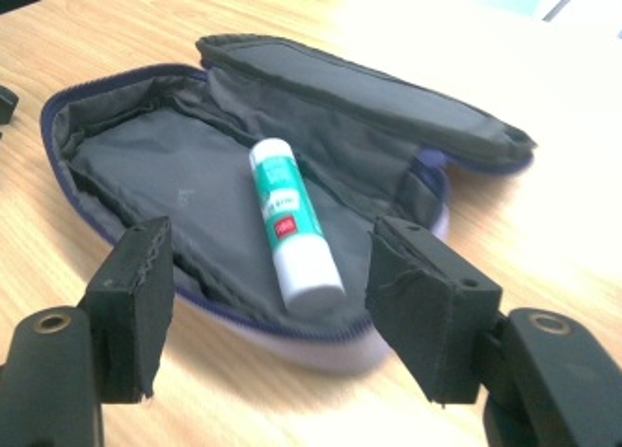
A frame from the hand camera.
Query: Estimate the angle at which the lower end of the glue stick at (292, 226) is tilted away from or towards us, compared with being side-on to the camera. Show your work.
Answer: Ends: lower (318, 315); upper (265, 139)
Axis, upper to lower (right, down, forward): [0.26, 0.76, -0.59]
Result: 39° towards us.
